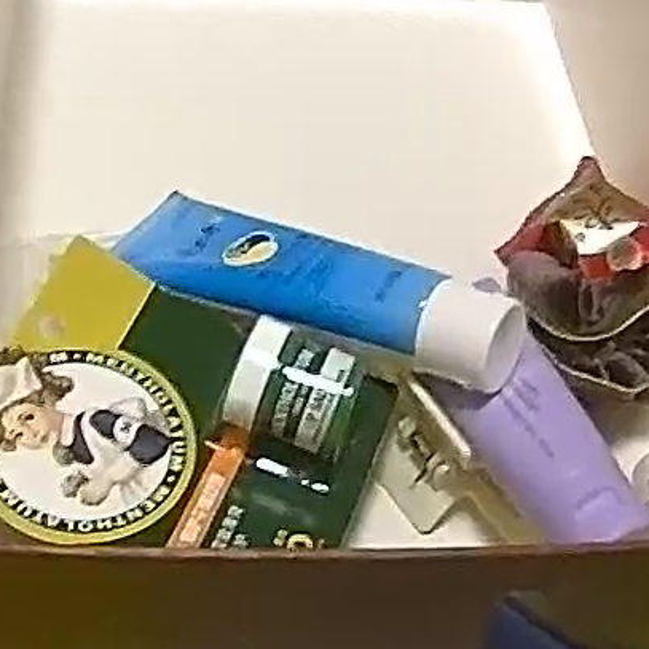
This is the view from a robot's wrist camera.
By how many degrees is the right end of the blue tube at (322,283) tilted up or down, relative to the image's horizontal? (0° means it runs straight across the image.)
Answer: 19 deg down
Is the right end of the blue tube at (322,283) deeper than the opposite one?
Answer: no
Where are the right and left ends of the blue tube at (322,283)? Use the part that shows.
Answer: (518,351) and (124,217)
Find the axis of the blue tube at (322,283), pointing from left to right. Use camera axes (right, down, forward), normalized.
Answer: x=0.78, y=0.29, z=-0.56
